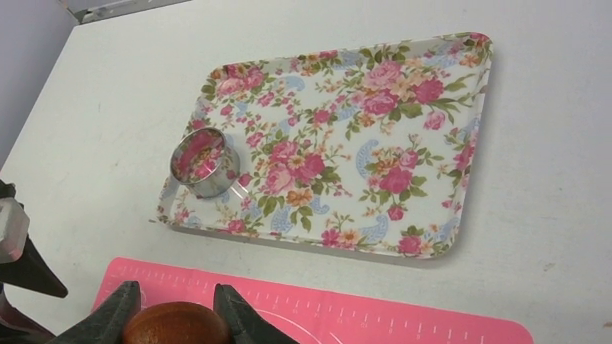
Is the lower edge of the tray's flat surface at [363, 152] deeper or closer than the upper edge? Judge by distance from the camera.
closer
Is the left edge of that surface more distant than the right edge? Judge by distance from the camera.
yes
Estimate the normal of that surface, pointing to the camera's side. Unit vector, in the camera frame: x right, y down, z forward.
(-0.32, -0.50, -0.81)
